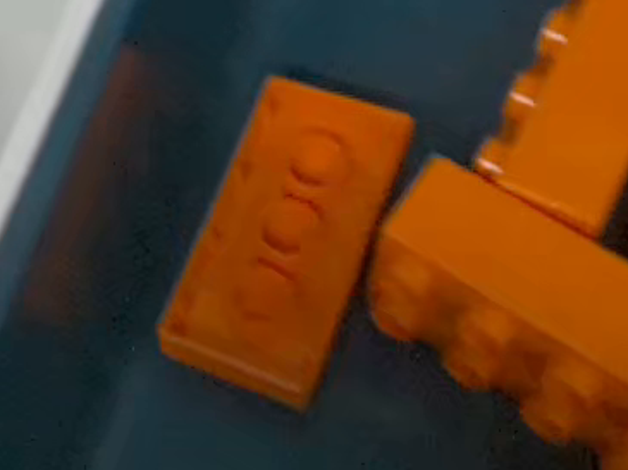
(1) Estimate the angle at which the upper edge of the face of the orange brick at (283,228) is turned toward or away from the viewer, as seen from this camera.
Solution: 26 degrees away from the viewer
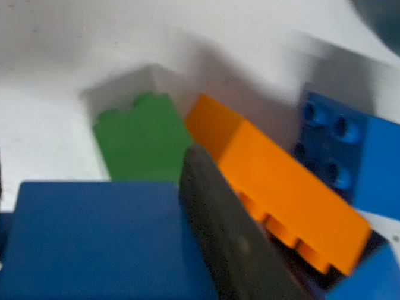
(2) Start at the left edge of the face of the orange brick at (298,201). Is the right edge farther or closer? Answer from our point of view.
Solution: Farther
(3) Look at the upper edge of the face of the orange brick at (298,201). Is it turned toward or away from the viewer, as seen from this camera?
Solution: Toward the viewer
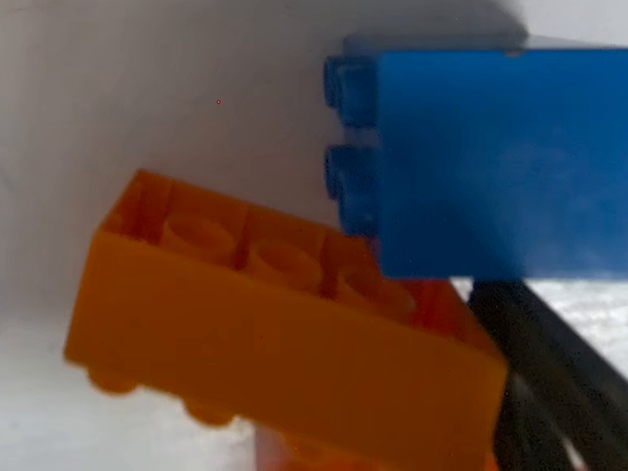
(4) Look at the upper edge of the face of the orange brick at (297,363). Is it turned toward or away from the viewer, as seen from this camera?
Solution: Toward the viewer
